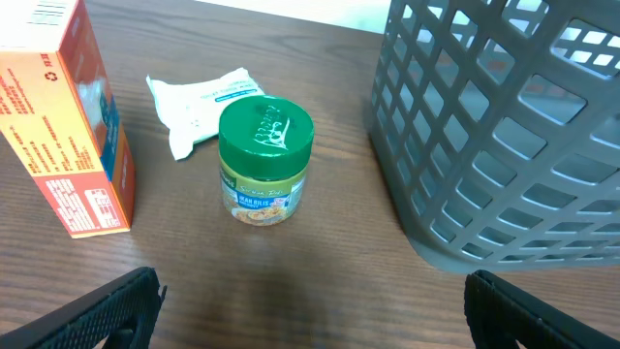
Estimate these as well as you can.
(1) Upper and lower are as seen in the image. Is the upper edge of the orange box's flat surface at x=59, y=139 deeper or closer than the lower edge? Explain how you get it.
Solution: Normal (right, down, forward): (0.30, 0.73, -0.61)
Result: closer
